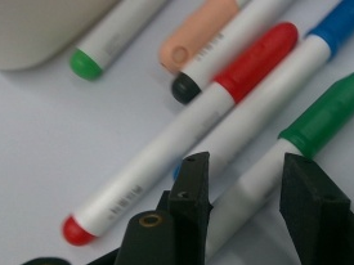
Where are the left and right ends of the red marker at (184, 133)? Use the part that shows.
(71, 243) and (294, 27)

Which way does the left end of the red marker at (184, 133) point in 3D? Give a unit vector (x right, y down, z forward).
(-0.71, 0.69, -0.08)

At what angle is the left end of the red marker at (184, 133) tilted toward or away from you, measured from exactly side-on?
7 degrees toward me

